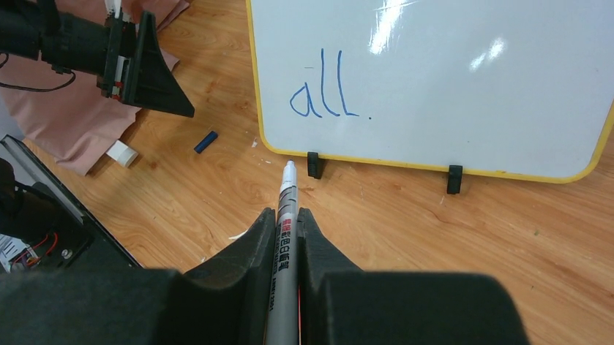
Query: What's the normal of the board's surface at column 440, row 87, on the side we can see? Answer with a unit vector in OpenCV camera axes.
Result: [-0.37, 0.41, -0.84]
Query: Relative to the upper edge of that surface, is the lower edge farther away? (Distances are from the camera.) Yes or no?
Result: yes
